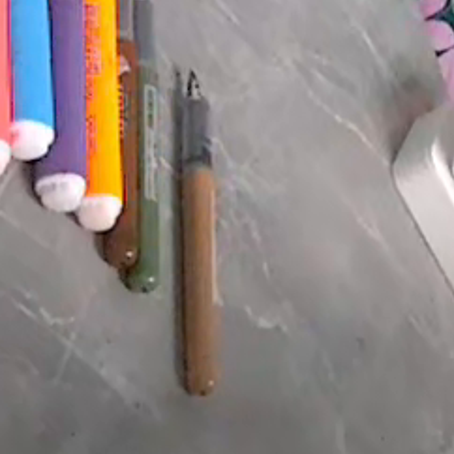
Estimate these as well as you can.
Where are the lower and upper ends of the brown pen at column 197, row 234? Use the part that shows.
column 199, row 395 and column 194, row 72
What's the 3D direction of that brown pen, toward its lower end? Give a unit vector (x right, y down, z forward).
(0.03, 0.84, -0.54)
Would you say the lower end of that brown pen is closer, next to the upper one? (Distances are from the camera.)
Yes.
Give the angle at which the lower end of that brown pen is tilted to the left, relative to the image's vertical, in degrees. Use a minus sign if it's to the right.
-1
